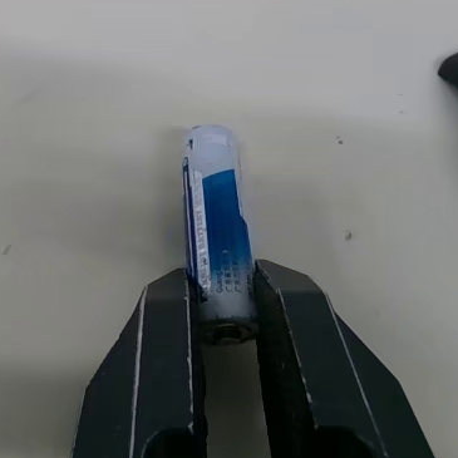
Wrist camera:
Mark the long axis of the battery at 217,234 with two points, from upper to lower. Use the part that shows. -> 206,124 and 228,343
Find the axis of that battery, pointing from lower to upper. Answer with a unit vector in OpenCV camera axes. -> x=-0.10, y=-0.80, z=0.59
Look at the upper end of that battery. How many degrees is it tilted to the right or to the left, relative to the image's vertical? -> 6° to the left.
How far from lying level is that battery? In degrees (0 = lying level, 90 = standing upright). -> 4°.
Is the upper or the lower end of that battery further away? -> The upper end.
